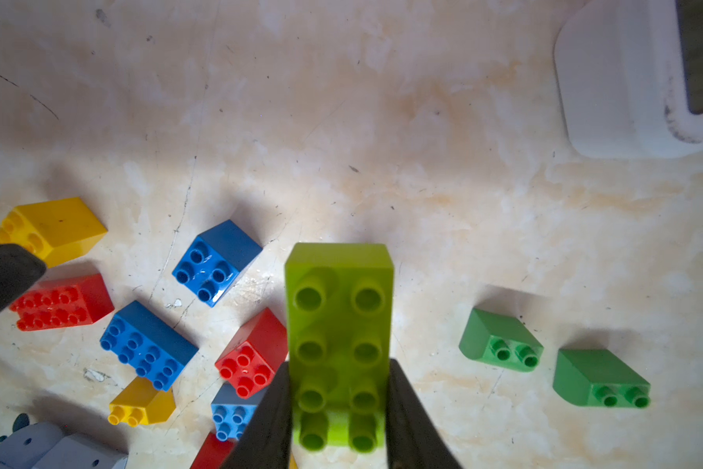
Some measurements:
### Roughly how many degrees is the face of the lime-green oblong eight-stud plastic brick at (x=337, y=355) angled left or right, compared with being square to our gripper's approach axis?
Left by 3°

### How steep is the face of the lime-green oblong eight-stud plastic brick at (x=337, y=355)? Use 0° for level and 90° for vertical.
5°

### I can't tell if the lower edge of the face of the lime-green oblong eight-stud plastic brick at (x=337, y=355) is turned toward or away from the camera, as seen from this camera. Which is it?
Away from the camera

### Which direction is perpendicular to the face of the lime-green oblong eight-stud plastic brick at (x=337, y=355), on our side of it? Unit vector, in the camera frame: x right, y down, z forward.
(0.02, 0.19, -0.98)

